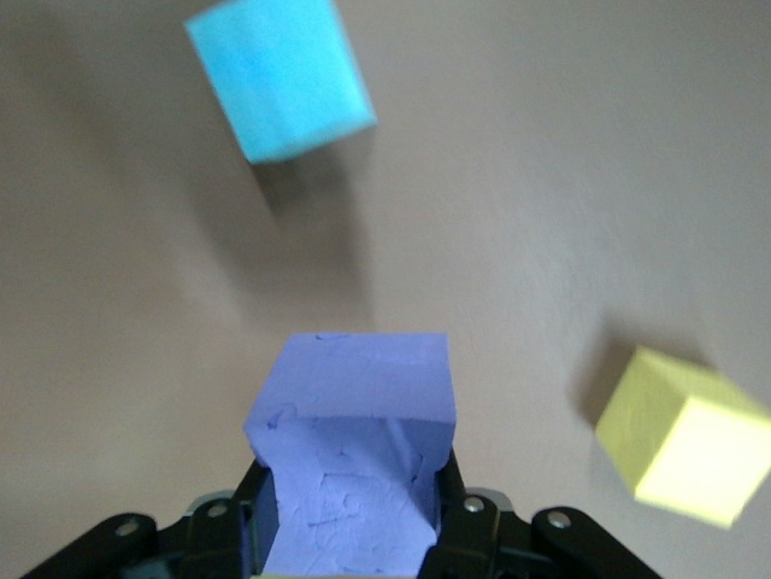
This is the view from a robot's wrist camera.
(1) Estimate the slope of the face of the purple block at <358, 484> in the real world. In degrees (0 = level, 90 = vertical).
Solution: 1 degree
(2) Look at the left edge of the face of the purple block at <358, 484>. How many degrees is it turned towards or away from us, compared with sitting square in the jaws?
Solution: away by 3 degrees
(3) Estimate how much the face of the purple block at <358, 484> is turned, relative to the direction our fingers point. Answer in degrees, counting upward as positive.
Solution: -12
